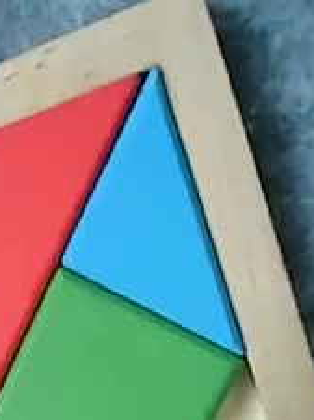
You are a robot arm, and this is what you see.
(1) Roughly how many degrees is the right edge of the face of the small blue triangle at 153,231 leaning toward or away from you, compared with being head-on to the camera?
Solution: 3° toward
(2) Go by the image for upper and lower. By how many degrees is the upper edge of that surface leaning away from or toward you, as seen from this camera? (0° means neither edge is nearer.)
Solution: 4° toward
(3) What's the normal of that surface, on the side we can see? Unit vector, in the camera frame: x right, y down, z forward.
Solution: x=-0.05, y=0.04, z=-1.00
